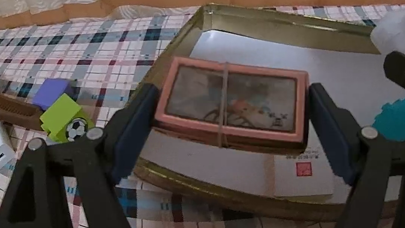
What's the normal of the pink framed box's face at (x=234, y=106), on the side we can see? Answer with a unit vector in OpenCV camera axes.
[-0.12, -0.32, -0.94]
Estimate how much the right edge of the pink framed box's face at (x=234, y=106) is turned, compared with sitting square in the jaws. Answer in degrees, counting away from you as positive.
-1
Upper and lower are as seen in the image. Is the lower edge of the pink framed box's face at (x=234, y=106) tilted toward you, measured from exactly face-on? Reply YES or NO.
YES
